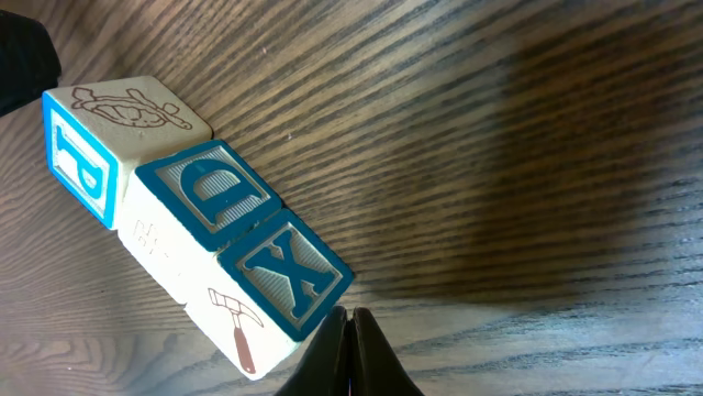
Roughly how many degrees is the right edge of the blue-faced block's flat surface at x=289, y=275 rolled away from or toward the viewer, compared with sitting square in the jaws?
away from the viewer by 32 degrees
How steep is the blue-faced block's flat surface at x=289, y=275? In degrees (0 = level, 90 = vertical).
88 degrees
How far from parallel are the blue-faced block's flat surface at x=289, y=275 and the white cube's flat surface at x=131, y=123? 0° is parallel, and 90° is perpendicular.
5 degrees
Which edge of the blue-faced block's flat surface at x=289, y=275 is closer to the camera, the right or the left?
the left edge
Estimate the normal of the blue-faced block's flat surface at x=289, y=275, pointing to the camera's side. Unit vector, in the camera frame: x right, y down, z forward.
(0.53, -0.57, -0.63)
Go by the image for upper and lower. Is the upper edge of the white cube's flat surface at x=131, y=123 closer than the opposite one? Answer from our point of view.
no
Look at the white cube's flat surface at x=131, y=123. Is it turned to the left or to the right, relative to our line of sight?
to the right
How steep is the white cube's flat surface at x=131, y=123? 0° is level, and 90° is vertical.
90 degrees
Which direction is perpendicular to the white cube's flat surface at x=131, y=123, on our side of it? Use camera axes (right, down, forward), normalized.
(0.49, -0.64, -0.59)
